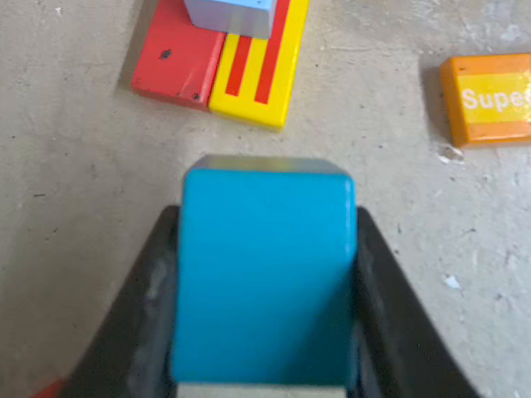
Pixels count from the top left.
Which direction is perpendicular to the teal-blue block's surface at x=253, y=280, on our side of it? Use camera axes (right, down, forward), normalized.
(0.01, 0.21, -0.98)
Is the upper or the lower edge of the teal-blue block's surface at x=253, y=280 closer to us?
upper
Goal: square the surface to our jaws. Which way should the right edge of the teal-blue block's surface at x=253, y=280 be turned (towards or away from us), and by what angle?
0°
